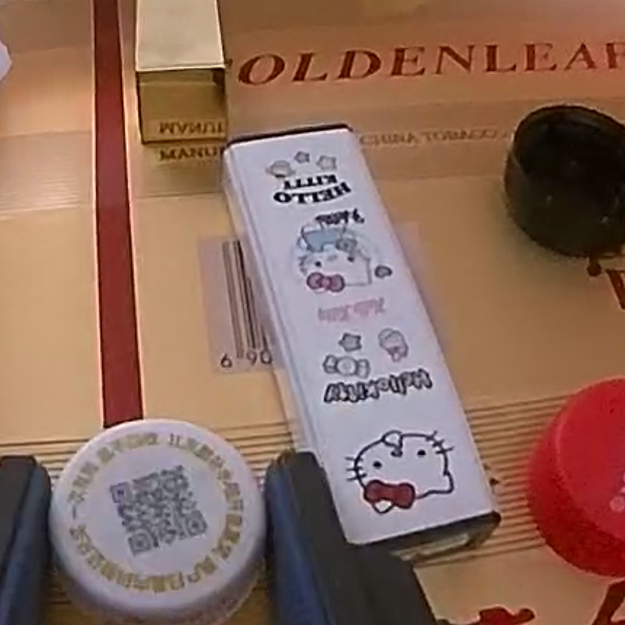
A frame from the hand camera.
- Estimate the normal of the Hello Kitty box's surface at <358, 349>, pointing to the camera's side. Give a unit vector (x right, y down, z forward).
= [0.12, -0.55, -0.82]
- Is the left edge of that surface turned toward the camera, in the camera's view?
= Yes.
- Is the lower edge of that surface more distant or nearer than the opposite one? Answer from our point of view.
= Nearer.
